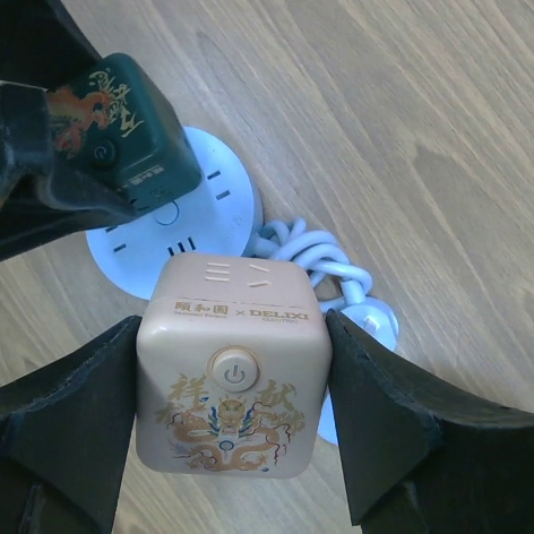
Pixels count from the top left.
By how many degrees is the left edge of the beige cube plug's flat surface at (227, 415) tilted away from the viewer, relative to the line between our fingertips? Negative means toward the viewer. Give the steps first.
Normal (right, down, forward): [0.07, 0.40, -0.92]
Line between the fingertips: [1.00, -0.01, 0.03]
Result: -2
